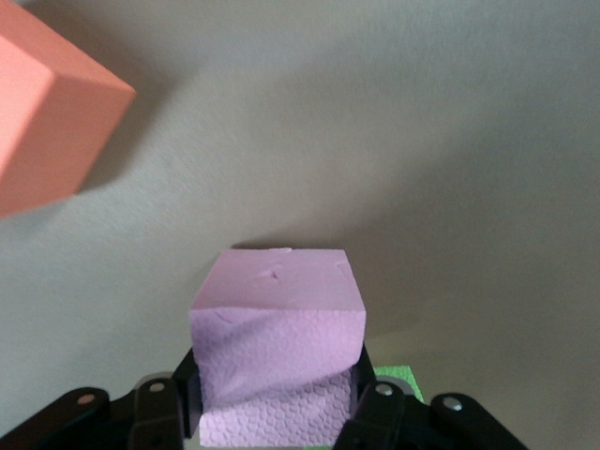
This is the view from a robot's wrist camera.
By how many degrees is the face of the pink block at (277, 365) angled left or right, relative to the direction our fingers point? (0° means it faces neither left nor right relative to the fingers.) right by 2°
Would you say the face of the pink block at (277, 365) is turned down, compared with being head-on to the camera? yes
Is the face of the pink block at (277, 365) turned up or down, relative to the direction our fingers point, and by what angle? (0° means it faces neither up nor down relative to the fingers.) down by 11°
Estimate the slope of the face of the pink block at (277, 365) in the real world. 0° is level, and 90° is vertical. 2°
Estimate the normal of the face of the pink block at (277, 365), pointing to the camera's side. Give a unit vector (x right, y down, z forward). (0.04, 0.26, -0.96)
